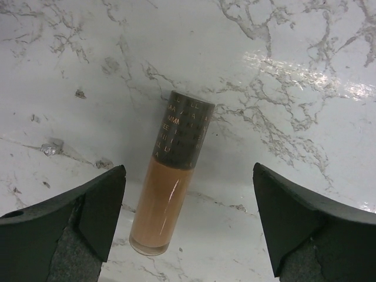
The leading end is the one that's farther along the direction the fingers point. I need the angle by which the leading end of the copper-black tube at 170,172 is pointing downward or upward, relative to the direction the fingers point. up by 53°
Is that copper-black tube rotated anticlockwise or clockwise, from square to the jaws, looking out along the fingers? clockwise
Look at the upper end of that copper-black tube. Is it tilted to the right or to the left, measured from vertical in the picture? right
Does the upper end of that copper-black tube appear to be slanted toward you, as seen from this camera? yep
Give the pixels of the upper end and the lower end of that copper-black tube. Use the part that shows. 194,97 and 144,254
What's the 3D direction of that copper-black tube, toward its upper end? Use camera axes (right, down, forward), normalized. (0.30, -0.93, -0.22)
